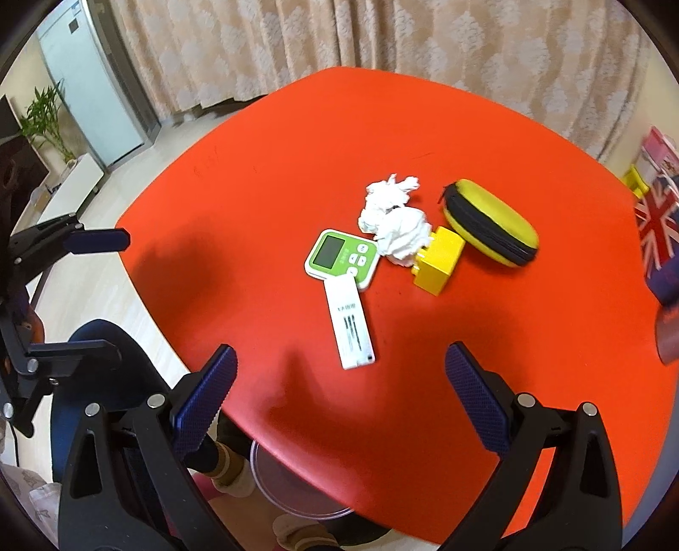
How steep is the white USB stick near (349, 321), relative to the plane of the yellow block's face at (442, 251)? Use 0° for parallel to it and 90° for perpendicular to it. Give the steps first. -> Ends: upper (337, 275); lower (360, 366)
Axis, lower to upper (right, down, forward): [-0.22, -0.90, 0.37]
Other normal: [-0.13, -0.46, -0.88]
Result: 7 degrees
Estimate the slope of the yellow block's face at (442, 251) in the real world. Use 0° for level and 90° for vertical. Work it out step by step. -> Normal (right, down, forward): [-0.13, -0.46, -0.88]
Up: [-0.09, -0.47, -0.88]
Result: 2 degrees
